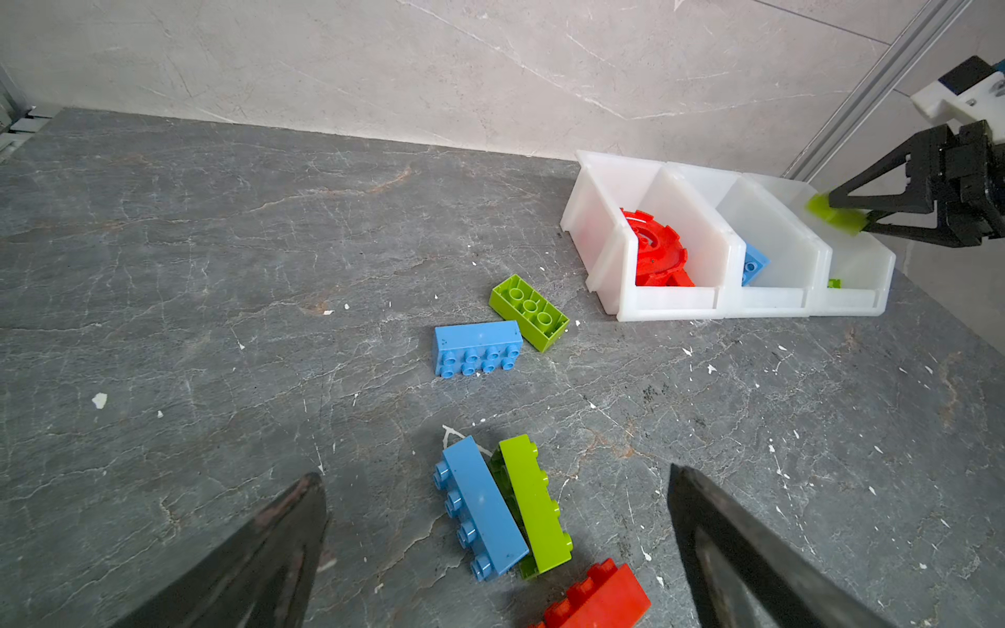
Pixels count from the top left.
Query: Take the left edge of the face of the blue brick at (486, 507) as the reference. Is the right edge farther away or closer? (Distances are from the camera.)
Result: farther away
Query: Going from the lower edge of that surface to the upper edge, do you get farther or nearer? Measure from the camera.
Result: farther
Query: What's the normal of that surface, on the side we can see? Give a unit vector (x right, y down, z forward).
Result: x=0.20, y=-0.63, z=-0.75
